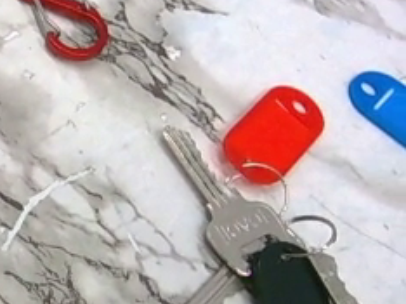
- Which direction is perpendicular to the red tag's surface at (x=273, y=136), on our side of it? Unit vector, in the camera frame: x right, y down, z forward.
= (0.52, -0.51, -0.69)
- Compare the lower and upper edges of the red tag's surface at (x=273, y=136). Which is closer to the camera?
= The lower edge
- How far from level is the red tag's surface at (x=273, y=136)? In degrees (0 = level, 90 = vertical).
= 6 degrees
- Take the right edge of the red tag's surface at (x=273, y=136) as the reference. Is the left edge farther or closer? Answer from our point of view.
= Closer
